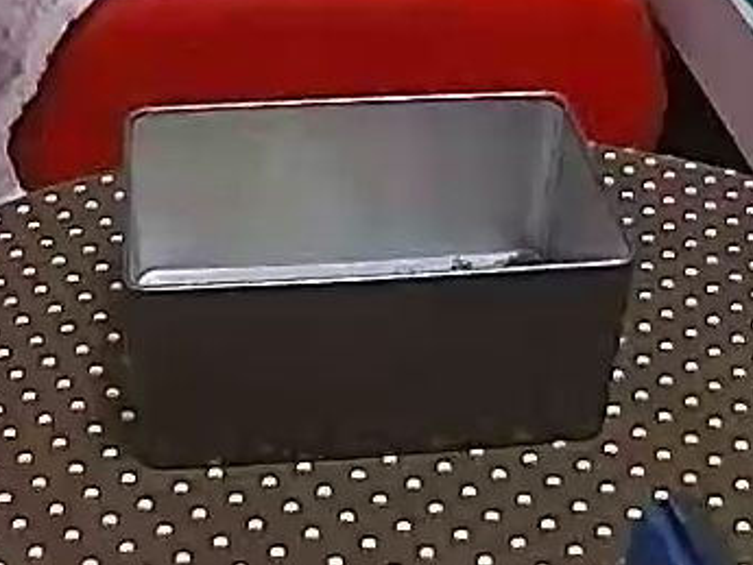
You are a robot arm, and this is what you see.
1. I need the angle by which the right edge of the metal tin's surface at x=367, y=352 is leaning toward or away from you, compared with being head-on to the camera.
10° away
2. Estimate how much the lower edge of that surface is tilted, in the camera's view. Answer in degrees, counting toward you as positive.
-41
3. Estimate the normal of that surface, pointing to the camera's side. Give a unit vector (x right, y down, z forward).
x=0.14, y=0.61, z=-0.78
